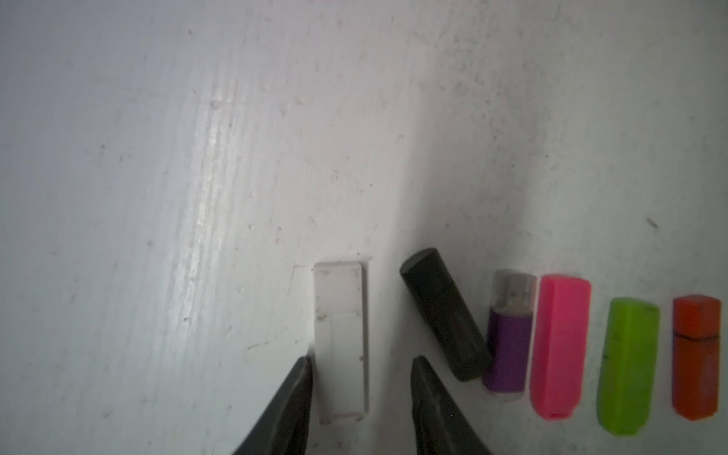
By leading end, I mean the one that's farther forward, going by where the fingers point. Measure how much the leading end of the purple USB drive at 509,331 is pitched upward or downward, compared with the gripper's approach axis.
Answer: Up by 64 degrees.
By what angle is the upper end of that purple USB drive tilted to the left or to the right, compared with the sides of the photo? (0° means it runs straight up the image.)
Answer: Right by 4 degrees.
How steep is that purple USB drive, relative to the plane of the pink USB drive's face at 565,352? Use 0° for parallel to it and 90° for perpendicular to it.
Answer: 2 degrees.
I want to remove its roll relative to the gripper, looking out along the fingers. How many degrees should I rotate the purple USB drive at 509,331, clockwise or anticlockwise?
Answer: Turn it anticlockwise by 4 degrees.
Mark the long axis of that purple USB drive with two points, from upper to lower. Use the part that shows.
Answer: 514,271 and 504,398
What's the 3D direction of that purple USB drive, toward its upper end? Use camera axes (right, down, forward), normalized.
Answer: (0.07, -1.00, -0.01)
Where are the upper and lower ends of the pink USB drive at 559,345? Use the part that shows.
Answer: 567,276 and 550,421
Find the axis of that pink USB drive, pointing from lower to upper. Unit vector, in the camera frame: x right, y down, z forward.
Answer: (0.10, -0.99, -0.03)
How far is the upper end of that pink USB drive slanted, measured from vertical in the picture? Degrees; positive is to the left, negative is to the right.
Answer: -7
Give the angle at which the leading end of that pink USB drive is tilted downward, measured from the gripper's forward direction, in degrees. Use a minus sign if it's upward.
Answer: -65
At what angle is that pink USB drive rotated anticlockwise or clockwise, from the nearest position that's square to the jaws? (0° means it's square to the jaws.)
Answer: Clockwise by 6 degrees.
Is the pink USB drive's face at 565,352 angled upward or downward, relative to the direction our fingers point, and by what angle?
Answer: Up by 24 degrees.
